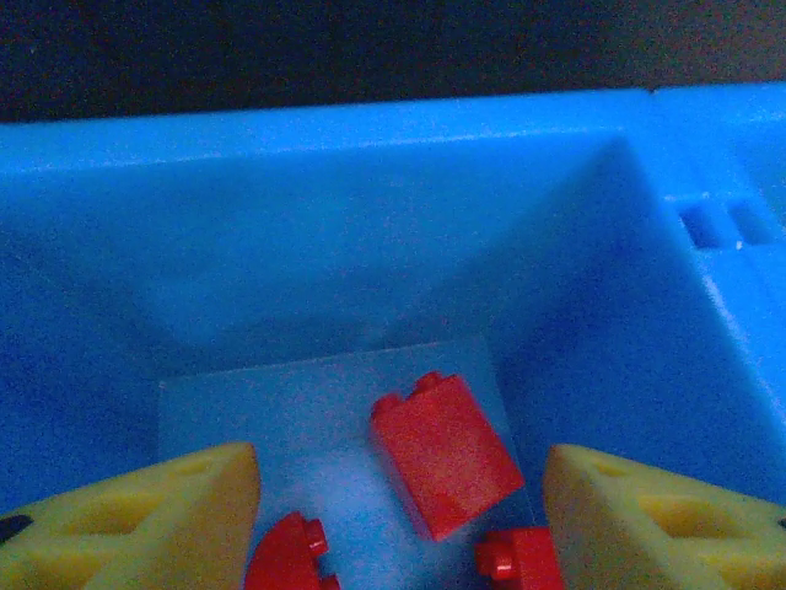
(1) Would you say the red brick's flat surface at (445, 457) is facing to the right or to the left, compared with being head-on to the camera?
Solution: right
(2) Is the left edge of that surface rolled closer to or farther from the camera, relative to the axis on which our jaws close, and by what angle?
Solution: 6° closer
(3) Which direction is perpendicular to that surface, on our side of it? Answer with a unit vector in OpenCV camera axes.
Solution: (0.09, -0.43, -0.90)
